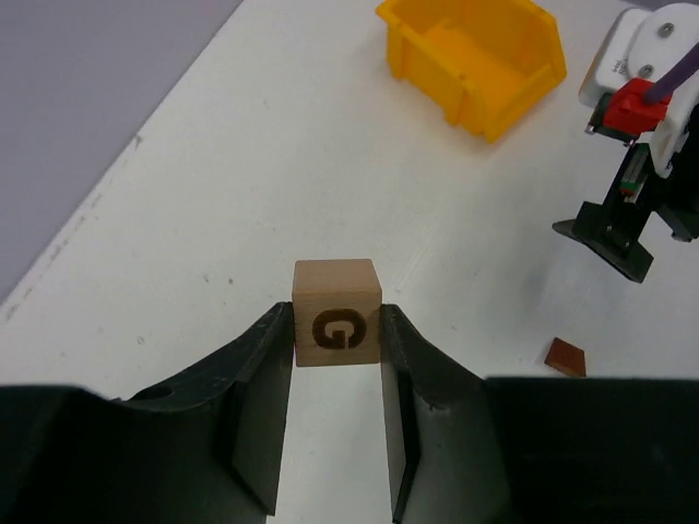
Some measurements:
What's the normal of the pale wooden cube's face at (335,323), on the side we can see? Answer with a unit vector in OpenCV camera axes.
(0.13, 0.30, -0.94)
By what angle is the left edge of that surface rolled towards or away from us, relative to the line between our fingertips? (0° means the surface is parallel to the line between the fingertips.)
towards by 8 degrees
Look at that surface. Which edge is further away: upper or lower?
lower
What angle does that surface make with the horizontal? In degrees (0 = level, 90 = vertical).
36 degrees
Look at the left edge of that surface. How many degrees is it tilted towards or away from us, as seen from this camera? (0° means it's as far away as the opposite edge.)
towards by 6 degrees
